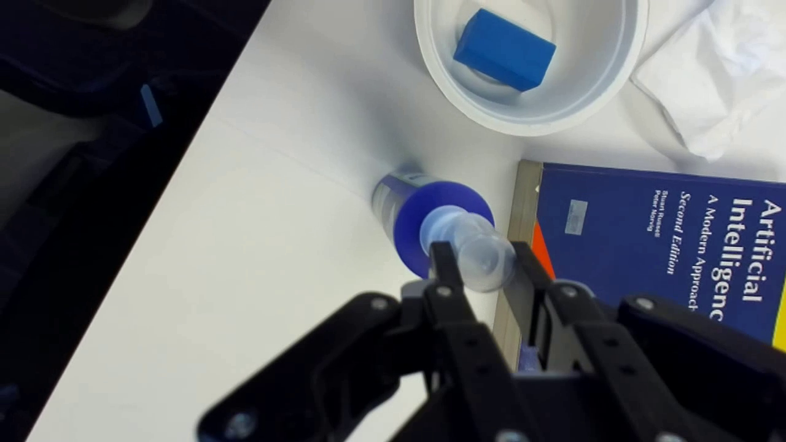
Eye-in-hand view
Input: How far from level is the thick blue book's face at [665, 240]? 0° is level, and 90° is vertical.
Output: 1 degree
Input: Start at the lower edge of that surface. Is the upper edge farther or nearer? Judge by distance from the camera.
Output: nearer
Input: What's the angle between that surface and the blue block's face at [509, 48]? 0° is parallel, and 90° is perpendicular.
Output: 7 degrees
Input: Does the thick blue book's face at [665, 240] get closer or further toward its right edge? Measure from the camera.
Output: further
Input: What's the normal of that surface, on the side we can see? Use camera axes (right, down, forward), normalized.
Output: [0.09, 0.17, -0.98]
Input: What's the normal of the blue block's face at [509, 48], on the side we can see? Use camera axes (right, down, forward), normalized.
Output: [0.03, 0.27, -0.96]
